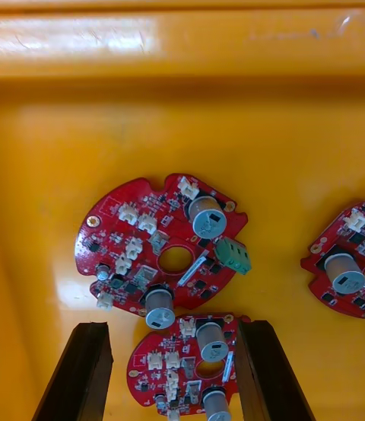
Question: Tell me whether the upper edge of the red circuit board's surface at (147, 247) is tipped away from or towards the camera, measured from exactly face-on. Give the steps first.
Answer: Normal (right, down, forward): x=0.14, y=0.49, z=-0.86
Result: towards the camera

